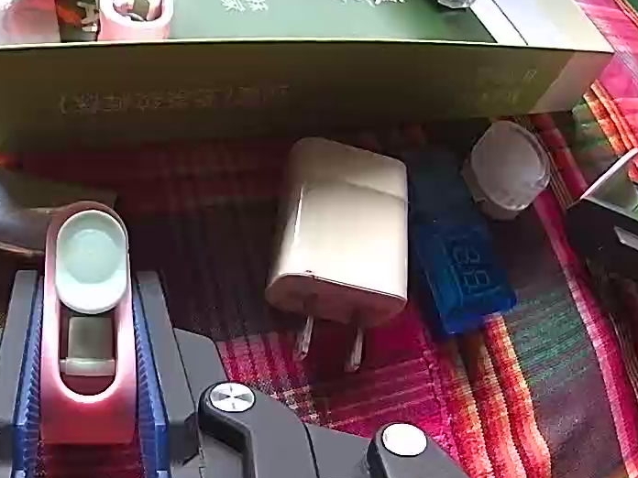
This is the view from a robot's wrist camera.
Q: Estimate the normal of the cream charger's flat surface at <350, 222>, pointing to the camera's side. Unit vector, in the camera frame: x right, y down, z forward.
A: x=0.33, y=-0.46, z=-0.82
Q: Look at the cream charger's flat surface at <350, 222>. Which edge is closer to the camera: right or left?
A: The left edge.
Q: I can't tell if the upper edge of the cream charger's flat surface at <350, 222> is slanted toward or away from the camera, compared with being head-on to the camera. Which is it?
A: Away from the camera.
